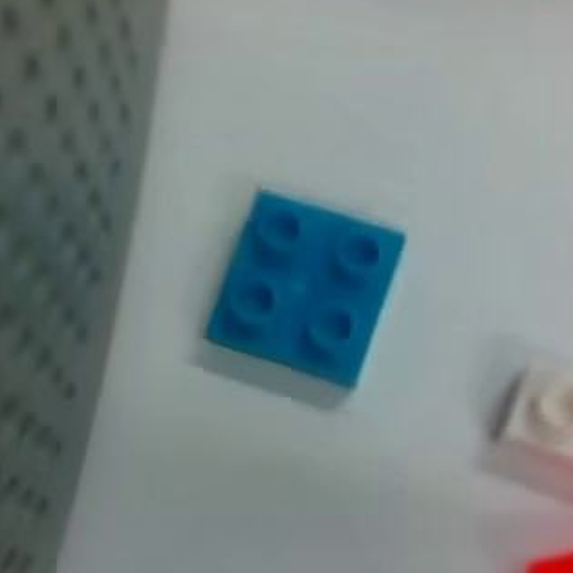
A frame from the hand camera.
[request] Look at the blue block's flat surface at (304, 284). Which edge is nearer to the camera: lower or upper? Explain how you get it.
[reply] Normal (right, down, forward): x=-0.01, y=-0.25, z=-0.97
Result: lower
